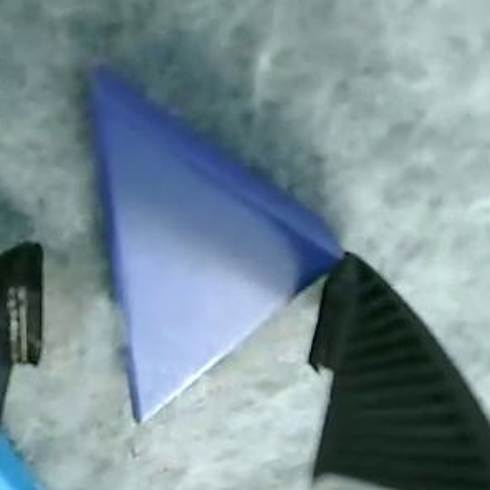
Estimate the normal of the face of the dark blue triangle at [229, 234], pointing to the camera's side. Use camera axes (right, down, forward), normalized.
[0.23, 0.50, -0.84]
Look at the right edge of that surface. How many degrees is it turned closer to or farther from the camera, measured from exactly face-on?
14° farther from the camera
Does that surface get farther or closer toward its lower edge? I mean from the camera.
farther
